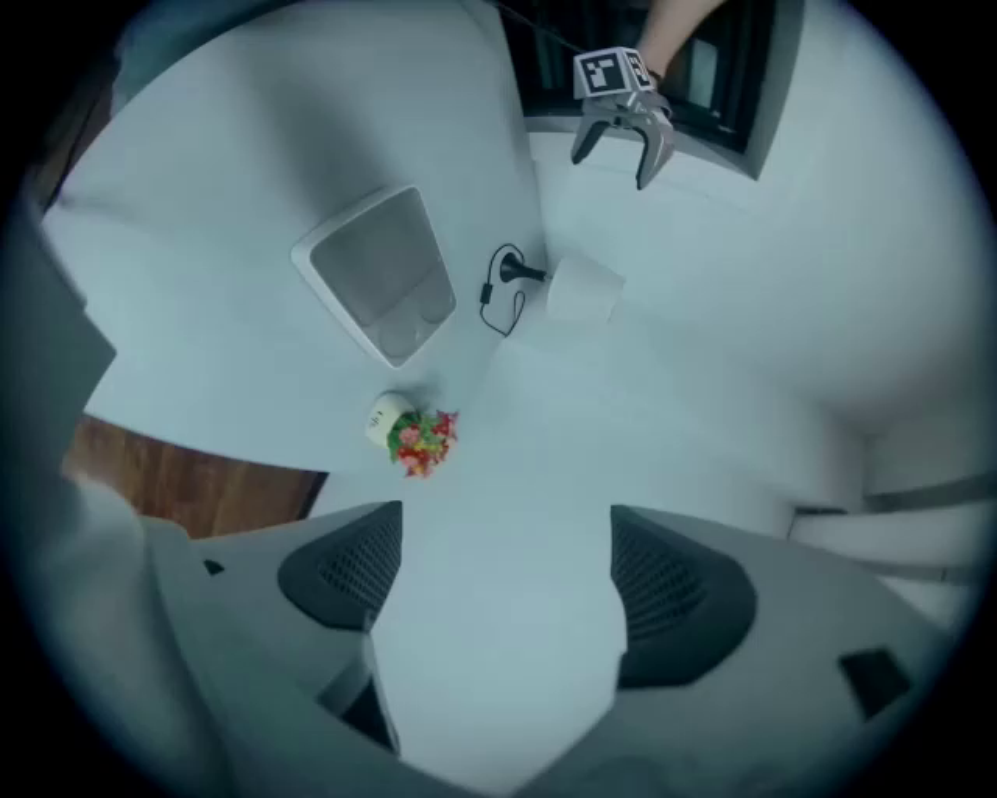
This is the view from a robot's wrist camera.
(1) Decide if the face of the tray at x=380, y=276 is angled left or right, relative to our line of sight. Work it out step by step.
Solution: Normal (right, down, forward): [0.82, 0.43, -0.38]
Result: Right
